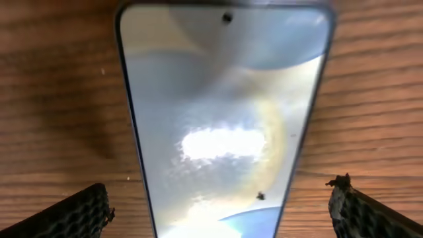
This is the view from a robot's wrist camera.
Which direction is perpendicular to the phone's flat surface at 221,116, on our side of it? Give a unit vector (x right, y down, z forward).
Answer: [0.05, 0.48, -0.88]
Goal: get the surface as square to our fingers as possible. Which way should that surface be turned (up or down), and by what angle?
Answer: Turn it 3 degrees up
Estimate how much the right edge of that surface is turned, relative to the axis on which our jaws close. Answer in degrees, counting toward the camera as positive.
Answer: -3
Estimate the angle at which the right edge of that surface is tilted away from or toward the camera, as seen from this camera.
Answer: 6 degrees away from the camera
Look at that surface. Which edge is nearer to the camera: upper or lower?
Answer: The upper edge
